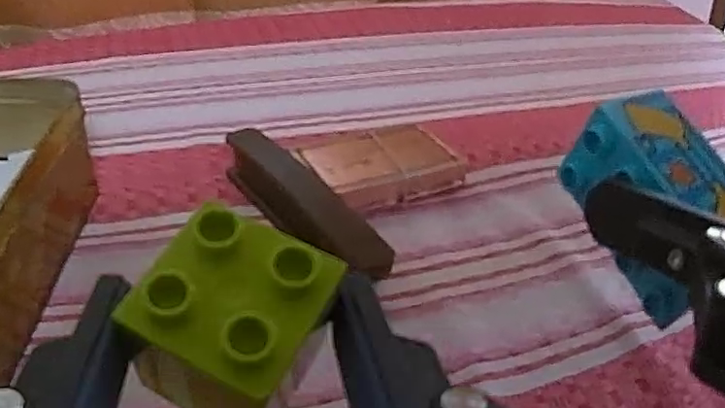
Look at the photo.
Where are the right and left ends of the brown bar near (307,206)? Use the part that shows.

(390,271) and (223,141)

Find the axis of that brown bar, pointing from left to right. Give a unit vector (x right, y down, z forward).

(0.67, 0.47, -0.57)

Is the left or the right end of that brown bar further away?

Left

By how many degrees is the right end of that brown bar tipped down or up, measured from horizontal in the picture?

Down by 38°

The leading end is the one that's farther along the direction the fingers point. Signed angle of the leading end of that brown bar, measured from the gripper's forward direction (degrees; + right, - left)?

-32

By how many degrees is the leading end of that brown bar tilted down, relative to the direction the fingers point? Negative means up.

-13

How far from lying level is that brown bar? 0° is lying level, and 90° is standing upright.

3°

